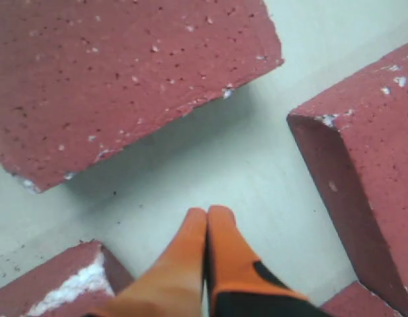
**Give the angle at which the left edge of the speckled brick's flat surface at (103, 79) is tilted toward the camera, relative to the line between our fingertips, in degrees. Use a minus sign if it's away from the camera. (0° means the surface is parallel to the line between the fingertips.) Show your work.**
Normal (right, down, forward): [0.25, 0.14, -0.96]
Line between the fingertips: [1.00, 0.02, 0.00]
Result: 15

